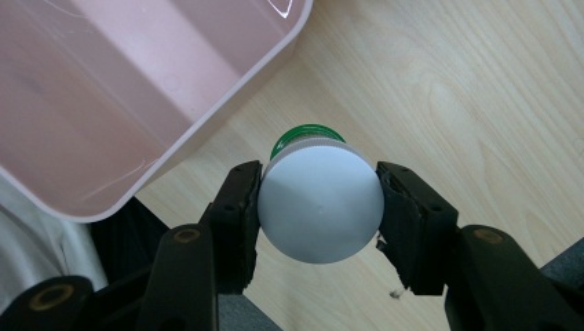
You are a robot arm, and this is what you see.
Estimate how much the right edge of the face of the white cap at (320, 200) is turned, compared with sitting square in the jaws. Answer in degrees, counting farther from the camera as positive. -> 0
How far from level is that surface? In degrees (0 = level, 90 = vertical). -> 2°
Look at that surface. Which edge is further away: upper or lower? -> lower
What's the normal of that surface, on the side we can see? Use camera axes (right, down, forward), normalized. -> x=0.01, y=0.24, z=-0.97
